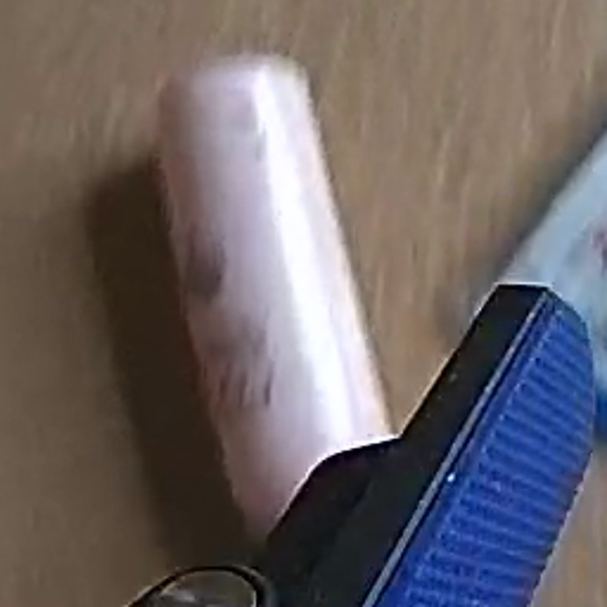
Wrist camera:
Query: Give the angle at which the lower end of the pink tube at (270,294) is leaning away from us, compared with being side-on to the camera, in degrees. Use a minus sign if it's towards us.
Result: -10
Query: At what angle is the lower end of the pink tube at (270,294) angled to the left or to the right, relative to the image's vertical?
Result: 10 degrees right
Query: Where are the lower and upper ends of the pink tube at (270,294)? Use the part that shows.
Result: (318,528) and (236,57)
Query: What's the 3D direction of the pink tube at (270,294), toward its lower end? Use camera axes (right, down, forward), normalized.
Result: [0.16, 0.97, -0.17]
